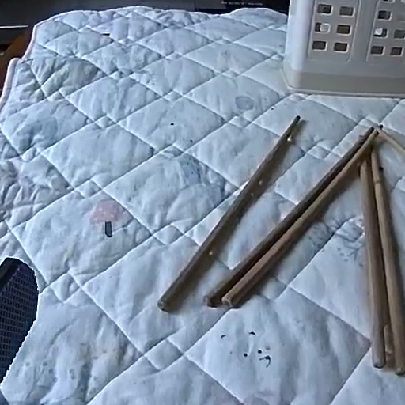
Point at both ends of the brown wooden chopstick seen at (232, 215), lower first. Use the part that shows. (161, 310) and (300, 118)
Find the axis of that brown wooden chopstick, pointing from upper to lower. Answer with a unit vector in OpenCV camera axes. (-0.47, 0.57, -0.68)
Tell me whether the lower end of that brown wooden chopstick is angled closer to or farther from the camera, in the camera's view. closer to the camera
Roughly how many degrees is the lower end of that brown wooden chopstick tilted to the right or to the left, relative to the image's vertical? 36° to the left
